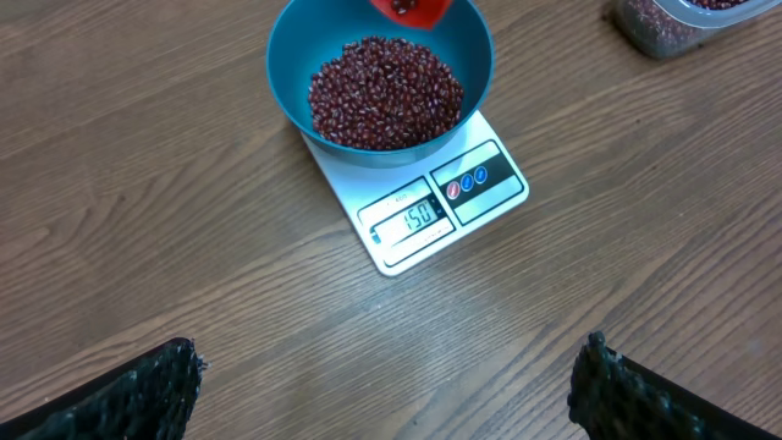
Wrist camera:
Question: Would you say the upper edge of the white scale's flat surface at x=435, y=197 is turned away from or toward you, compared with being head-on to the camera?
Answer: away

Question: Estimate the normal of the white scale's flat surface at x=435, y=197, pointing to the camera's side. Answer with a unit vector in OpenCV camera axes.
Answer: (0.05, -0.21, -0.98)

